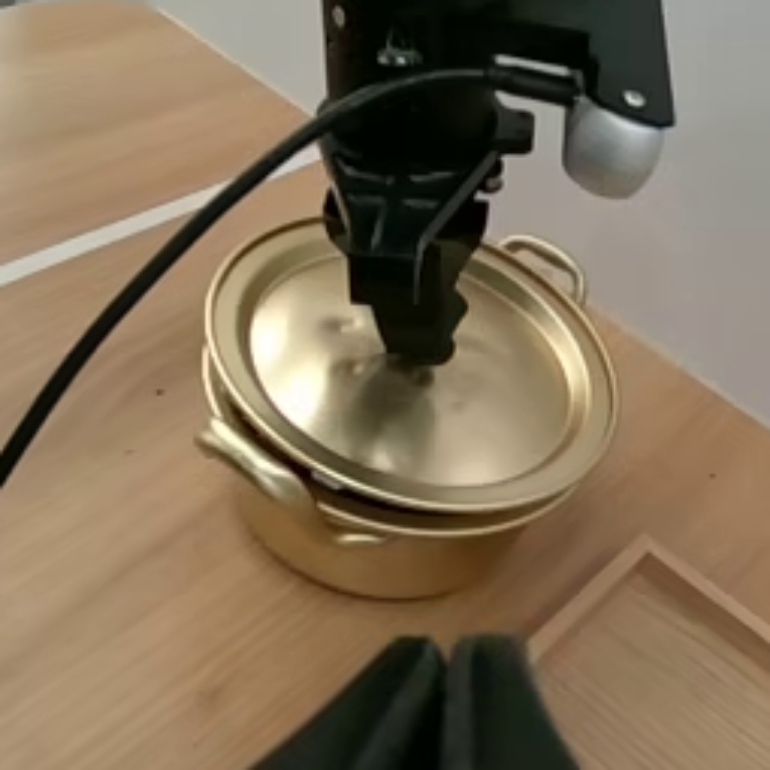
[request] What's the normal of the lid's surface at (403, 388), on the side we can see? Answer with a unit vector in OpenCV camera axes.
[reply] [0.36, -0.63, -0.69]
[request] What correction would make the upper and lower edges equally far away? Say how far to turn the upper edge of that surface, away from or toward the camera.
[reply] turn it 42 degrees toward the camera
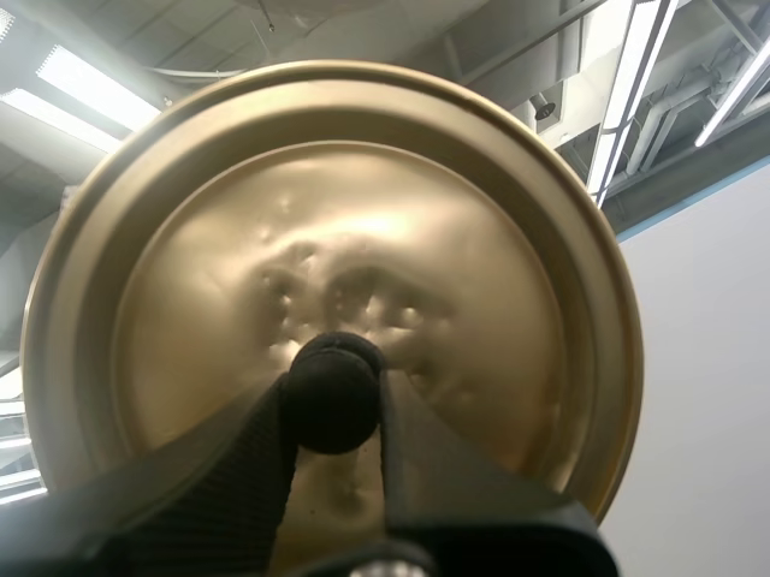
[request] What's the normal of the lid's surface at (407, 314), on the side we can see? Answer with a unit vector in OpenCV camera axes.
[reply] [0.00, -0.06, -1.00]
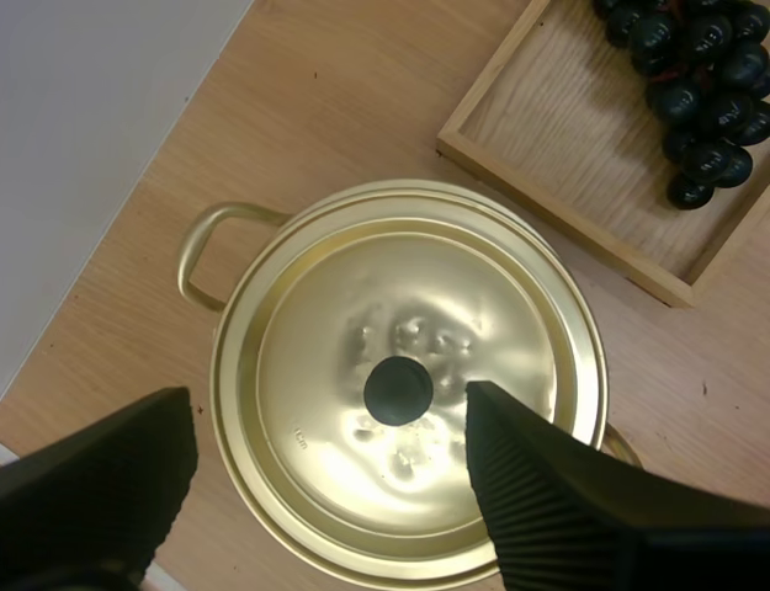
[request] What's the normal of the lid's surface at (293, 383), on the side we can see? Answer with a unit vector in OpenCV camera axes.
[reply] [-0.11, 0.01, -0.99]
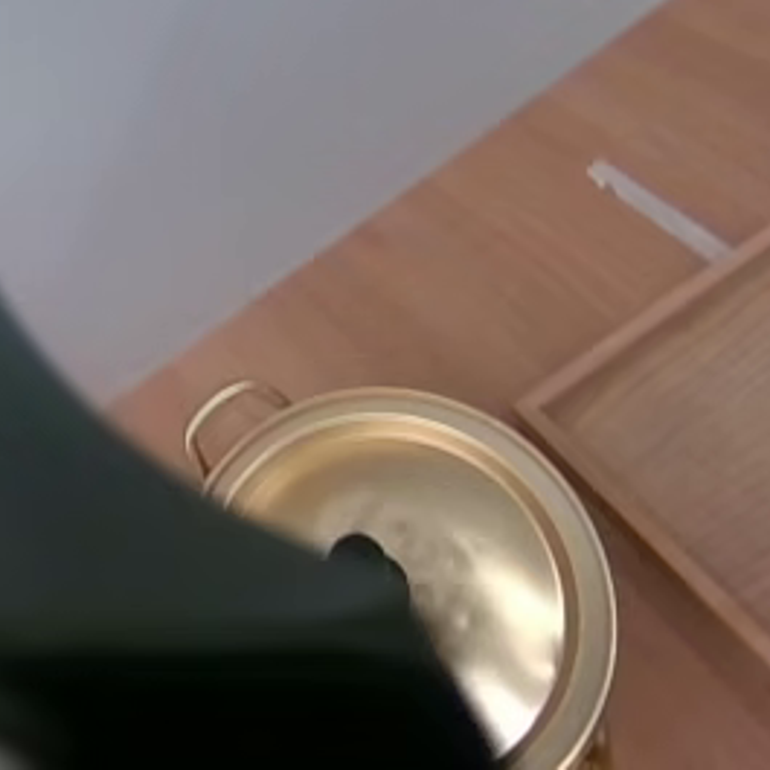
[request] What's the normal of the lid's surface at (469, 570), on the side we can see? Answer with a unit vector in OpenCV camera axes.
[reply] [-0.21, -0.45, -0.87]
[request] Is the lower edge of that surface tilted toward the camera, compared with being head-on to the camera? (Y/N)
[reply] Y
